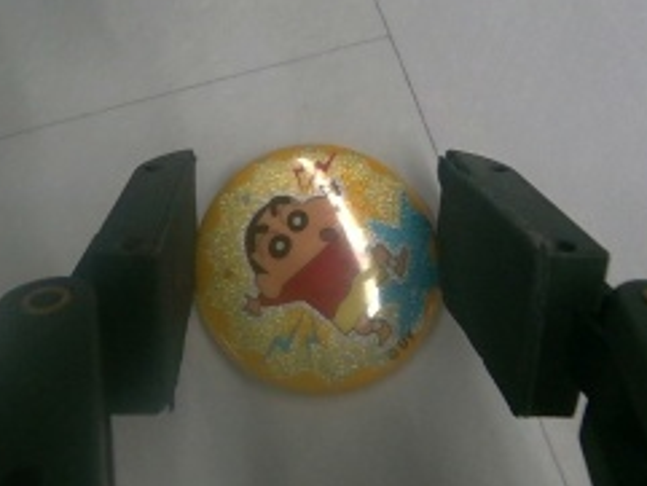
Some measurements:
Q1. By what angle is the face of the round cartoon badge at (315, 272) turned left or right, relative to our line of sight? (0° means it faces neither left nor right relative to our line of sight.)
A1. Right by 4 degrees

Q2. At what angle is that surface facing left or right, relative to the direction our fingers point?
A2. Left by 1 degree

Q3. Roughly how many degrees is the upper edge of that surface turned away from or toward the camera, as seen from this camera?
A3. Away by 6 degrees

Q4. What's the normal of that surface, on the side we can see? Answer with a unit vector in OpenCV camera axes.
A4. (0.08, -0.15, -0.99)

